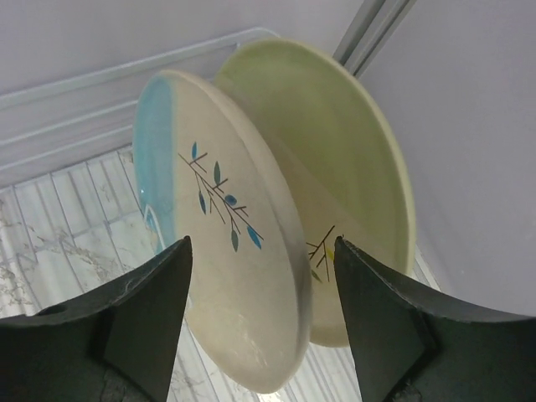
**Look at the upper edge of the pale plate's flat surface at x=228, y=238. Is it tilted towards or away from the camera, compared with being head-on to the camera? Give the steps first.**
Normal (right, down, forward): x=-0.78, y=0.24, z=-0.58
Result: Towards the camera.

